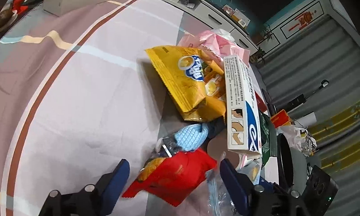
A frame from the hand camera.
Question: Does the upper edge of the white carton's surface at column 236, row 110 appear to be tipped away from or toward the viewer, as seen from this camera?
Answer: Away.

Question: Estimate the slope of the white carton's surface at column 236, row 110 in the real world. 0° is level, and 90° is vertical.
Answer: 51°.

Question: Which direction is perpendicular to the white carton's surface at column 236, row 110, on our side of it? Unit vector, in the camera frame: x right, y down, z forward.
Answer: [-0.31, -0.45, -0.84]

